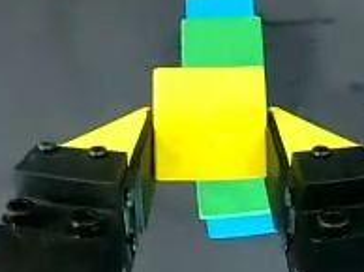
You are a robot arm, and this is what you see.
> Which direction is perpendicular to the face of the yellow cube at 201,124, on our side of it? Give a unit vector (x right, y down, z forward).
[-0.18, 0.02, -0.98]
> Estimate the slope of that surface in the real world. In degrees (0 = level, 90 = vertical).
3 degrees
